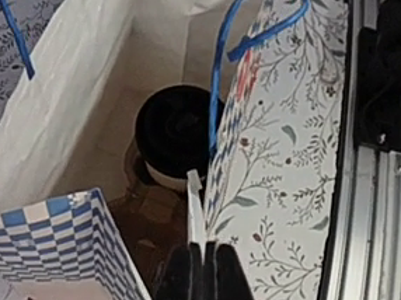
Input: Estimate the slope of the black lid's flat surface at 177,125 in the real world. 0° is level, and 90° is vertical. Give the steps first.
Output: Normal (right, down, forward): (0.03, -0.36, -0.93)
Up: (0.12, -0.44, -0.89)
Result: 7 degrees
